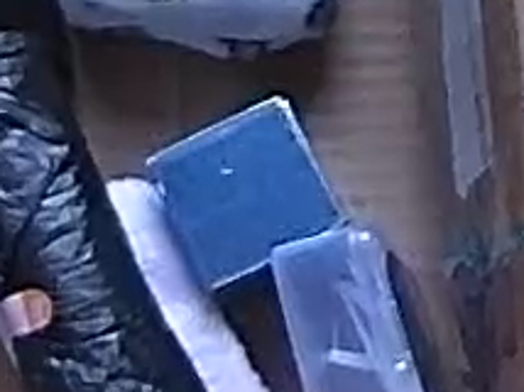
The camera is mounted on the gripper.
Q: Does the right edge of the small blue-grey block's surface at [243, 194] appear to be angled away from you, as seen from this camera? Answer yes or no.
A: no
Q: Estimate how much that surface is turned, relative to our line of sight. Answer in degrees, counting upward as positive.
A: 6
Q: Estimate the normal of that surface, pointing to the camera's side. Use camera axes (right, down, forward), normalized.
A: [-0.20, -0.10, -0.98]
